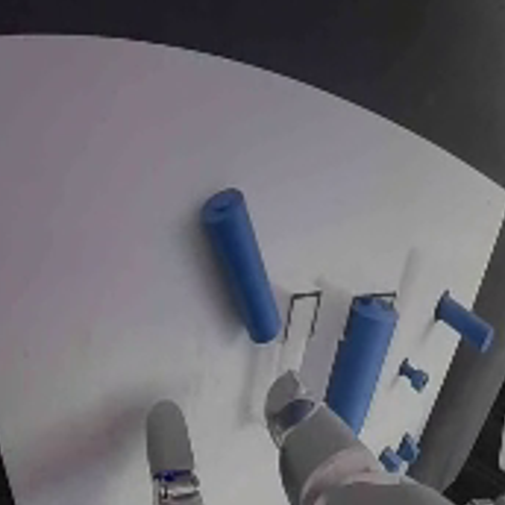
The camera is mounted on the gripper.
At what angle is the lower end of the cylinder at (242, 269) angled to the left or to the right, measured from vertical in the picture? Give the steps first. Ends: lower (269, 343); upper (213, 194)
Result: 21 degrees right
